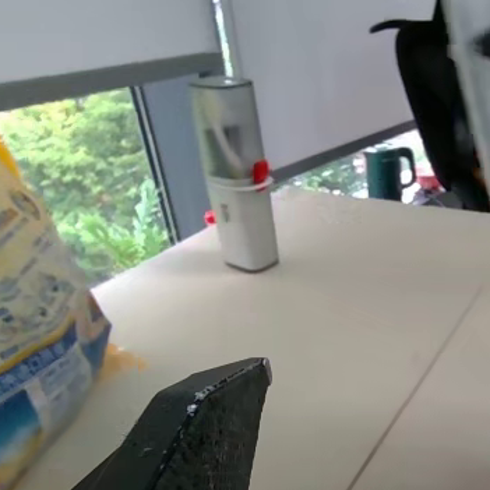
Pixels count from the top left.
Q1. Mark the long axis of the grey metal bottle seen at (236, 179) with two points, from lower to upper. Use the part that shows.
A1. (256, 272) and (215, 77)

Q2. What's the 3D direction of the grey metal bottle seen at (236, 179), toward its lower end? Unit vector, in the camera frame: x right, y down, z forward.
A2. (0.18, 0.96, 0.21)

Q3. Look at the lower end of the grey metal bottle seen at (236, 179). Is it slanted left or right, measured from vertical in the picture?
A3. Right.

